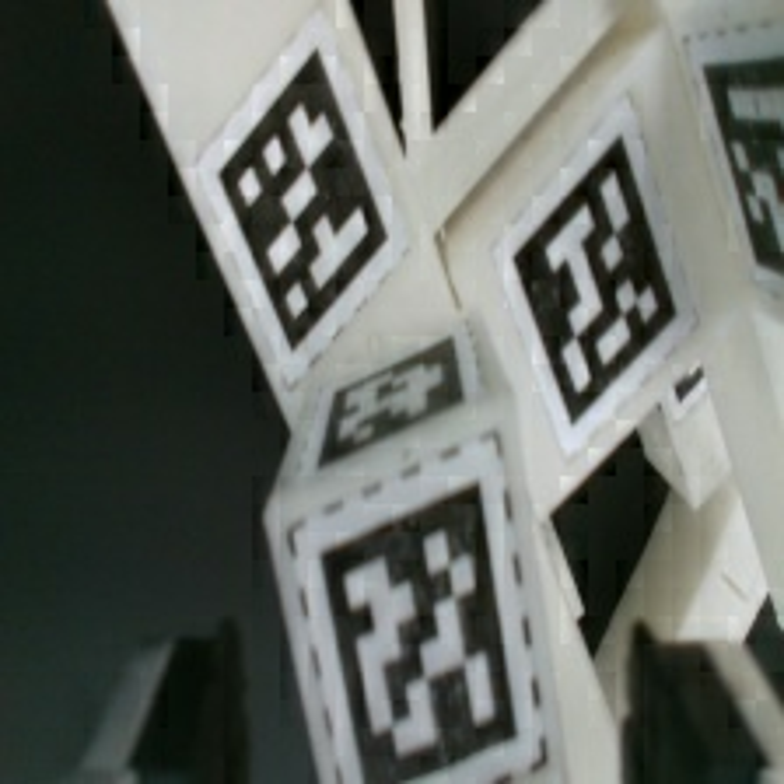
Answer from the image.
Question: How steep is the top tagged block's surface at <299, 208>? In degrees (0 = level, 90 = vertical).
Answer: 2 degrees

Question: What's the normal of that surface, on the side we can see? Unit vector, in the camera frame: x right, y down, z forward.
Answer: x=0.03, y=0.28, z=-0.96

